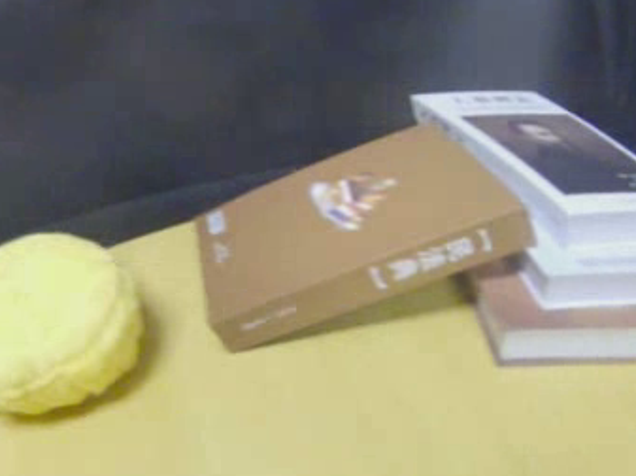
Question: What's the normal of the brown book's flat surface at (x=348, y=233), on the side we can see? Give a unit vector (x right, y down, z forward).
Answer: [-0.39, -0.72, -0.57]

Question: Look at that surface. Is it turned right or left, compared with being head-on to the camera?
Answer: Left

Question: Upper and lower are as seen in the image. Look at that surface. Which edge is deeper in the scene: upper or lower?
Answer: The upper edge

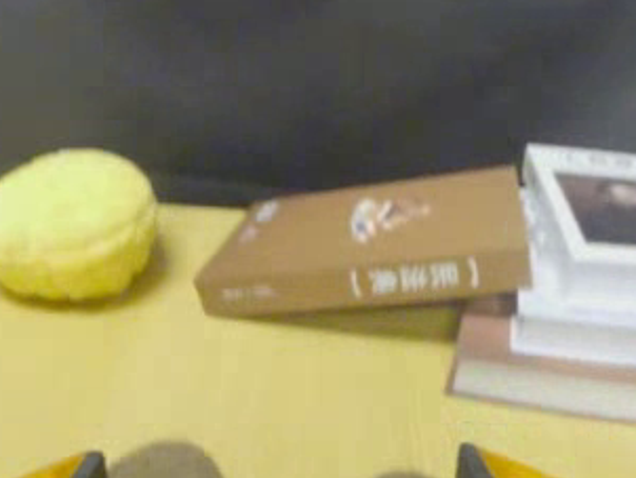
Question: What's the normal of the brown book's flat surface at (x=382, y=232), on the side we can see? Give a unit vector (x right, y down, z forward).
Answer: [-0.24, -0.89, -0.40]

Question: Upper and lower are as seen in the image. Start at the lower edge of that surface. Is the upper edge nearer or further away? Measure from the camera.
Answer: Further away

